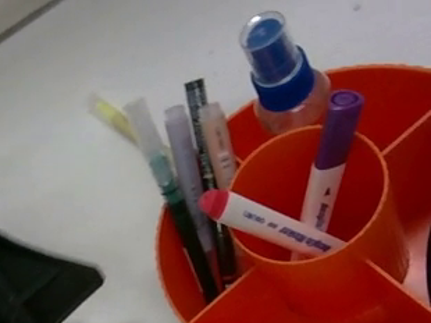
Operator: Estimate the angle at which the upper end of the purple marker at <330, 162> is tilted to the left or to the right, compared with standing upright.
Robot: 26 deg to the right
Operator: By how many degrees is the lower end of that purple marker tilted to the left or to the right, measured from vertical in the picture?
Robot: 17 deg to the left
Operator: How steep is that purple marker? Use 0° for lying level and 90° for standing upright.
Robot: 61 deg
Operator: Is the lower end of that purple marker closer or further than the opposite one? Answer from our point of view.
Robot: further
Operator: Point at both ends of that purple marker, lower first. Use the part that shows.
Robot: <310, 228> and <351, 91>
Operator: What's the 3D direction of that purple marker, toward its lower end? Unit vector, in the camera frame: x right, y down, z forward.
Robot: [-0.02, 0.76, 0.65]
